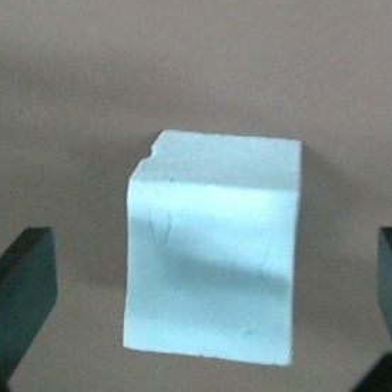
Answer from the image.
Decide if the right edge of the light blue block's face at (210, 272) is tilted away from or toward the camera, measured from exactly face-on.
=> toward
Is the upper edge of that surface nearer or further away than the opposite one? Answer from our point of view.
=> nearer
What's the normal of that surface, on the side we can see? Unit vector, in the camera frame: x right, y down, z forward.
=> [-0.16, 0.36, -0.92]
